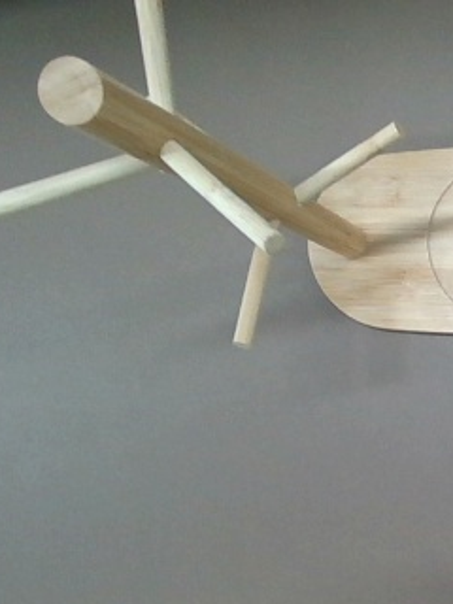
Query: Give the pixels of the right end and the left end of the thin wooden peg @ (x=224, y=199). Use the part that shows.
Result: (x=279, y=248) and (x=163, y=146)
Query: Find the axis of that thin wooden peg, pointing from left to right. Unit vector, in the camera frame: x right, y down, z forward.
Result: (0.53, 0.54, -0.65)
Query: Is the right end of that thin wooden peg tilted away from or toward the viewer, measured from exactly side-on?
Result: Toward.
